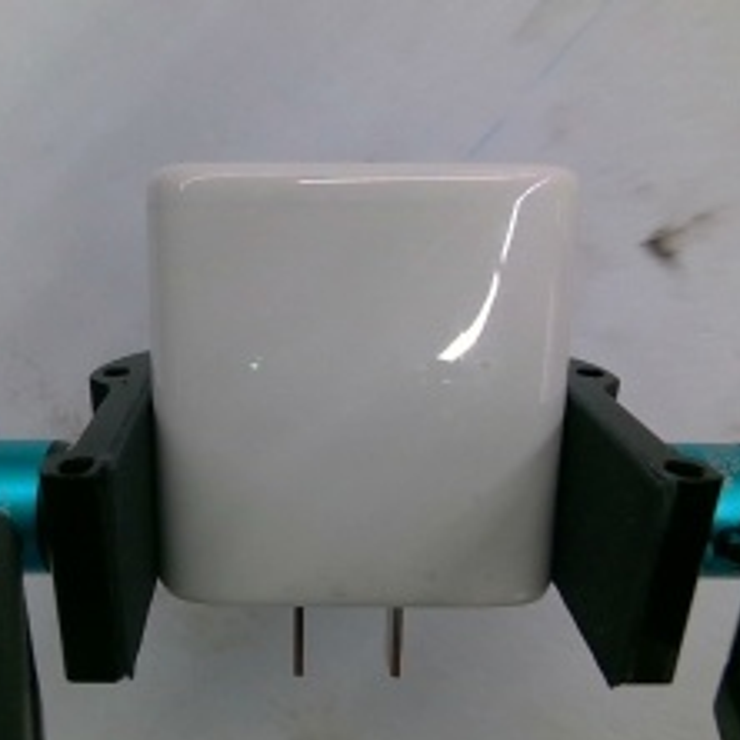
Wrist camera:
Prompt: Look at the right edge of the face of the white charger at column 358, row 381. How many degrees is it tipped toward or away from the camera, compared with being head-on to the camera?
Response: 4 degrees away from the camera

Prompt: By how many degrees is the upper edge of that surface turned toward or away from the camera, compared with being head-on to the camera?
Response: 7 degrees toward the camera

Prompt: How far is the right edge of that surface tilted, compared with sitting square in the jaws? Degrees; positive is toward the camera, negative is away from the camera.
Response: 2

